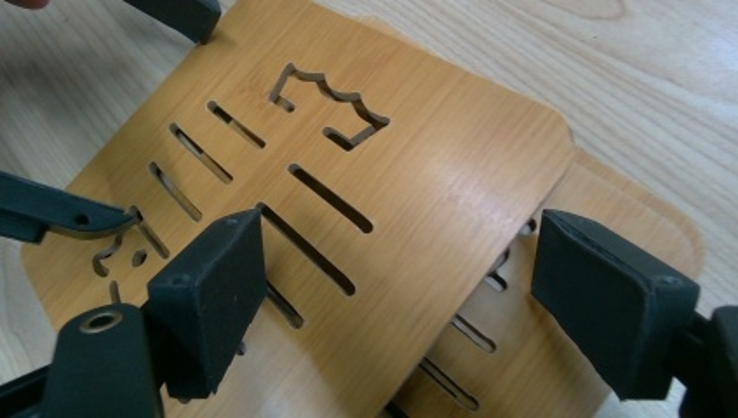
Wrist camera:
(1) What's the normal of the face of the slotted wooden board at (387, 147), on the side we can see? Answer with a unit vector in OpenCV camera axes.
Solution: x=-0.23, y=-0.28, z=-0.93
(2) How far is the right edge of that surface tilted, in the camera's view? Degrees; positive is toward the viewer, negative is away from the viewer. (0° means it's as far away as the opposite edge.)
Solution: 12
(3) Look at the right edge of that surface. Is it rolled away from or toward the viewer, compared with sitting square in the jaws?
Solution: Toward.
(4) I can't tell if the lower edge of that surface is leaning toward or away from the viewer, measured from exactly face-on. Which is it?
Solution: Toward.
